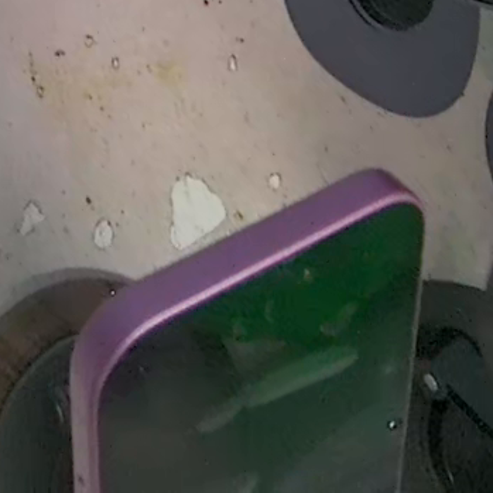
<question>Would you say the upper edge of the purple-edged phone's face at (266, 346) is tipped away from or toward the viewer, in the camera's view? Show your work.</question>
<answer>Normal (right, down, forward): x=0.59, y=0.57, z=-0.57
Result: Toward.</answer>
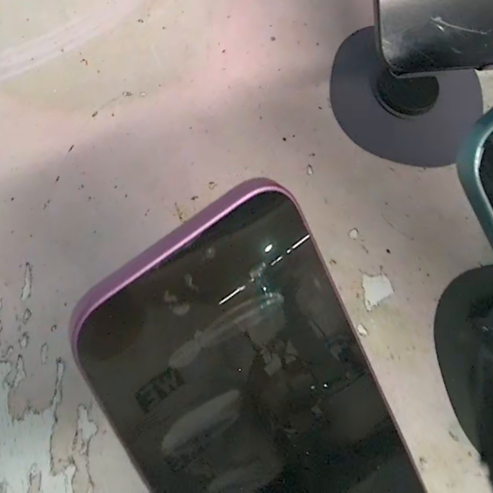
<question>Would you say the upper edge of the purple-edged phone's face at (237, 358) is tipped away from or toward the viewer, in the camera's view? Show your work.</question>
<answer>Normal (right, down, forward): x=0.40, y=0.34, z=-0.85
Result: Toward.</answer>
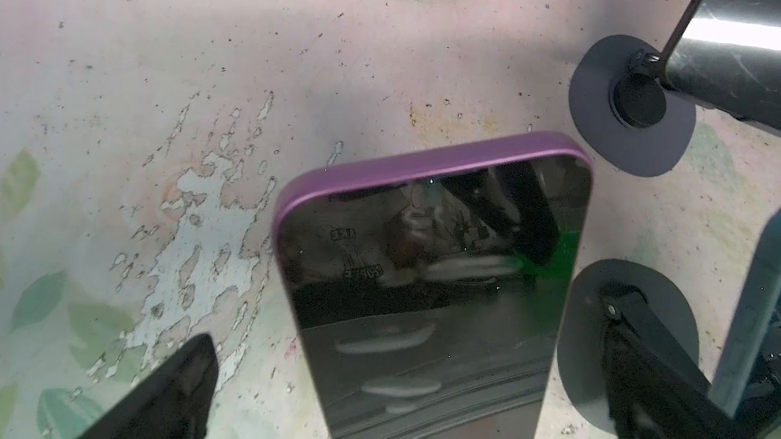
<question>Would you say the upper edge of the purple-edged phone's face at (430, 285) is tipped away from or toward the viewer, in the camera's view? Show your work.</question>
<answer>Normal (right, down, forward): x=0.16, y=0.65, z=-0.74
Result: Toward.</answer>
